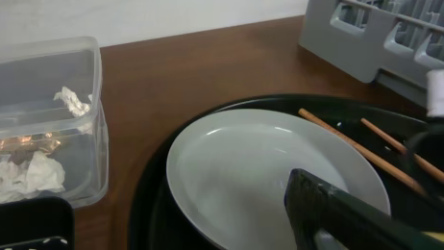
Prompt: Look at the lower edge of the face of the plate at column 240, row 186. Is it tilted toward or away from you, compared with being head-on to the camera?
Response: Toward

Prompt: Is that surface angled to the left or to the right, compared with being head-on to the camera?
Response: Right

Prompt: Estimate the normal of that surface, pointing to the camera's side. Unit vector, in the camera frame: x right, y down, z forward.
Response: (0.07, -0.77, -0.63)

